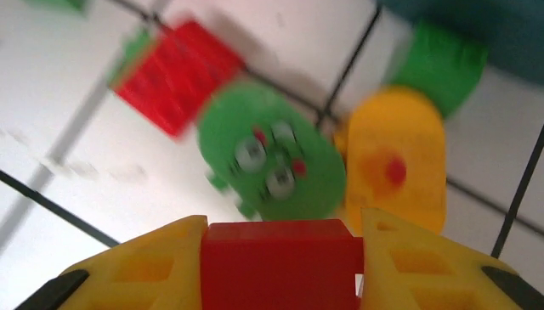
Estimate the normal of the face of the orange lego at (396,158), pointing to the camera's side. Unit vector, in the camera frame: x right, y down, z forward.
[0.00, -0.05, -1.00]
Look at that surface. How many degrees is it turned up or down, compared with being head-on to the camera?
up by 3°
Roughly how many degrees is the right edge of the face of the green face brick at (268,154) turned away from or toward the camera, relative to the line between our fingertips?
away from the camera by 1°
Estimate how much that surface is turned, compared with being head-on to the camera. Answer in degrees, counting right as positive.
0
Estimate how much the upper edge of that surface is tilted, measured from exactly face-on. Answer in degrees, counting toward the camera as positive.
-2
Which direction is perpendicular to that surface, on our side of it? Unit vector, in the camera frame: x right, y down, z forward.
[0.01, -0.04, -1.00]
